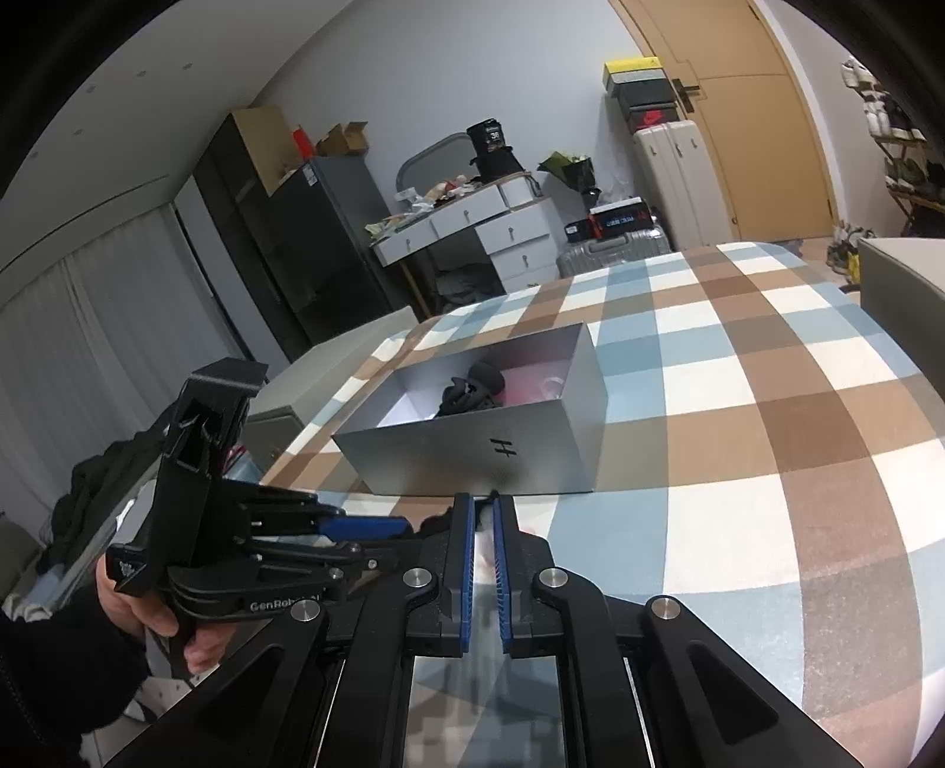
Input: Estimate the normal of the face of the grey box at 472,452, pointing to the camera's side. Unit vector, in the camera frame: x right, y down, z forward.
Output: x=-0.37, y=0.52, z=-0.77
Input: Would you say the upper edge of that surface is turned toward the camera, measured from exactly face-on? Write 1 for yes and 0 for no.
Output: 1
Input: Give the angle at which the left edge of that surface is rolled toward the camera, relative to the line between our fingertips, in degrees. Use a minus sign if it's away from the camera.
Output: -20
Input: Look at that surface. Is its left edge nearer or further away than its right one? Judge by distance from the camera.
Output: further away
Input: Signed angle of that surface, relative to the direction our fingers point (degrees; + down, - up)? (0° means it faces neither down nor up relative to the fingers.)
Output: 23
